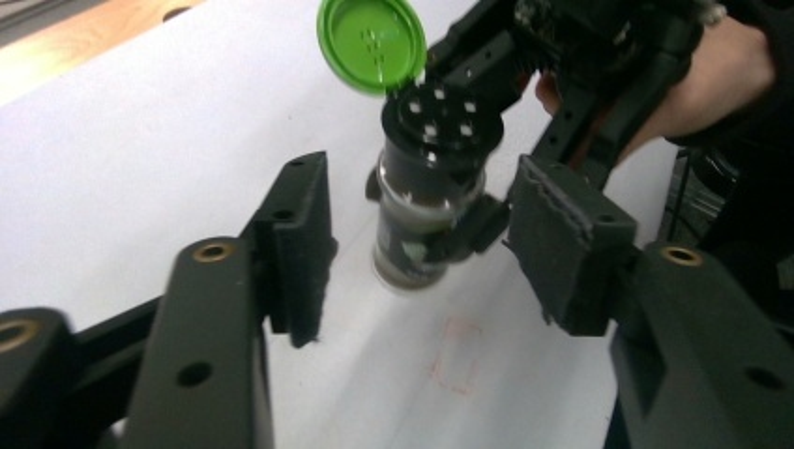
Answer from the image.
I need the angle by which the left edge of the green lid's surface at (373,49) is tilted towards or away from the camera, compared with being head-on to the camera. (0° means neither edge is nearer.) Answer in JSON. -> {"direction": "towards", "degrees": 9}
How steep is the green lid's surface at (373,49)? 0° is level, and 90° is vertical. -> 25°
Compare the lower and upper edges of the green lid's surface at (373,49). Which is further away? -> Upper
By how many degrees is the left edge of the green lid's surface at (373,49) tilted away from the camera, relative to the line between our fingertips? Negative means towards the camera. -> -11
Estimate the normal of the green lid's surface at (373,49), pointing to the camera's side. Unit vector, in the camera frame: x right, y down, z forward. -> x=0.19, y=-0.13, z=-0.97
